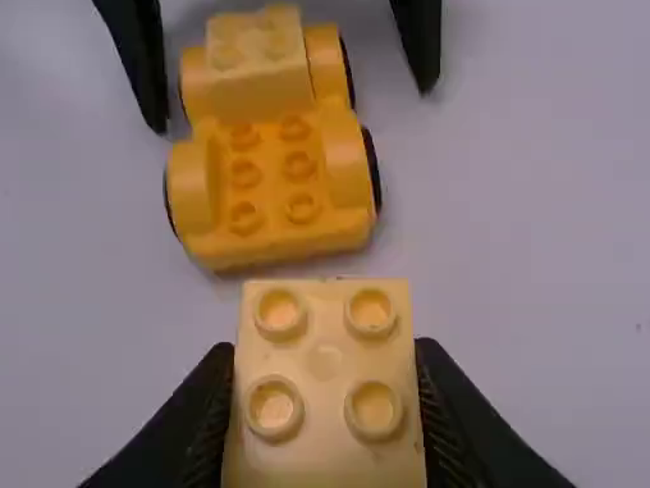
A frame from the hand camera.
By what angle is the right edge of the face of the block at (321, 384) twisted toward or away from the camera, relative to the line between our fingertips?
0 deg

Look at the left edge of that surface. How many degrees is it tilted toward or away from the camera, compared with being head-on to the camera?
2 deg away

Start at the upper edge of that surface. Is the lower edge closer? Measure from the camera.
Yes

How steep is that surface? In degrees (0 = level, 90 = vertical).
6 deg

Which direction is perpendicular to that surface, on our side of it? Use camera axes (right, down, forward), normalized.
x=-0.03, y=-0.50, z=-0.87

